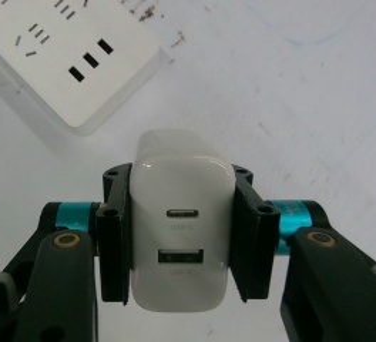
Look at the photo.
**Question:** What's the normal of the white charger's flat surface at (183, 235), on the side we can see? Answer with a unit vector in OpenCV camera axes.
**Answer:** [0.13, 0.28, -0.95]

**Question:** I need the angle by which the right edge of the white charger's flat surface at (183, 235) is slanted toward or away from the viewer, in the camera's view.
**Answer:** Away by 7°

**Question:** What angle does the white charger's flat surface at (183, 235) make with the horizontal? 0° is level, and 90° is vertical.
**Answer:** 21°

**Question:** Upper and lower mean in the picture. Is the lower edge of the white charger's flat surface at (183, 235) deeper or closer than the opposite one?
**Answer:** Deeper

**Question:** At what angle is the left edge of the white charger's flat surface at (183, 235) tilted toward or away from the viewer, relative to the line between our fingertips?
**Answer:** Away by 1°

